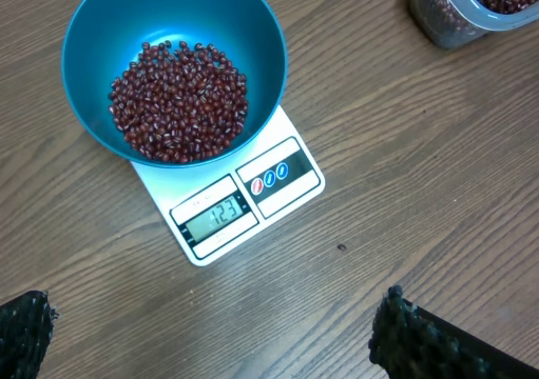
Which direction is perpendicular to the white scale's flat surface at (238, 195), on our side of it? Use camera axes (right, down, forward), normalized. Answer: x=0.26, y=-0.05, z=-0.96
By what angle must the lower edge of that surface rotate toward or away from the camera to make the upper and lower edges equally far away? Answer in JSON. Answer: {"turn": "away", "degrees": 2}
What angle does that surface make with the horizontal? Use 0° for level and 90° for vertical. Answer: 7°.
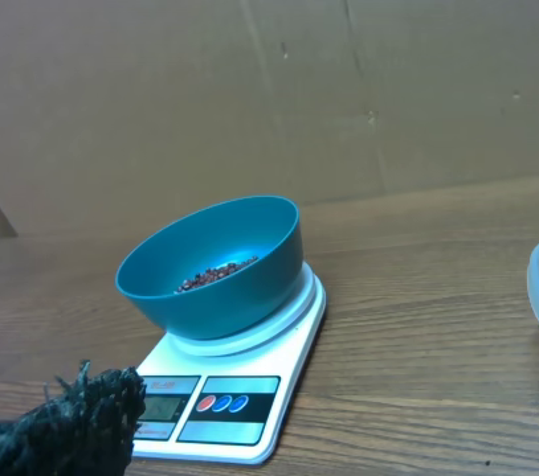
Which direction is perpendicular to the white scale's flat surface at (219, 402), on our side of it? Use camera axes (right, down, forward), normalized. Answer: x=-0.35, y=-0.79, z=-0.50
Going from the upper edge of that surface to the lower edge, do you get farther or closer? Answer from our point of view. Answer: Closer.
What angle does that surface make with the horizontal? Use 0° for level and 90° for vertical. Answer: 7°.
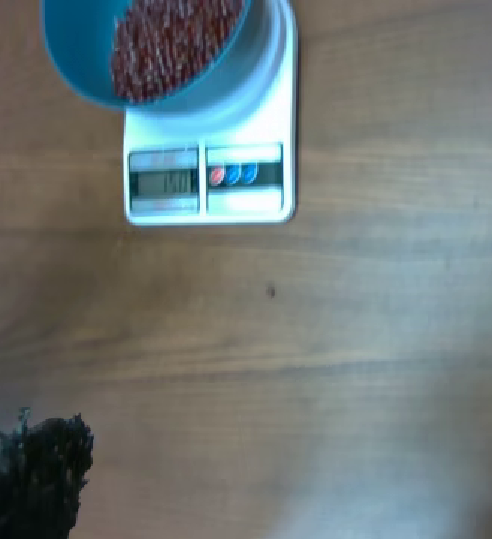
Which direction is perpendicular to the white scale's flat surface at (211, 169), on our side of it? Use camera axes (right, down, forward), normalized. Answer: x=-0.40, y=0.05, z=-0.92
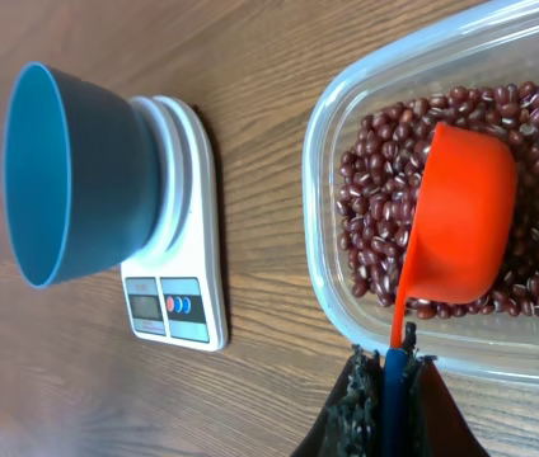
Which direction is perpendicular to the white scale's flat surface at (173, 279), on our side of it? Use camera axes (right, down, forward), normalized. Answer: x=-0.78, y=0.11, z=-0.61
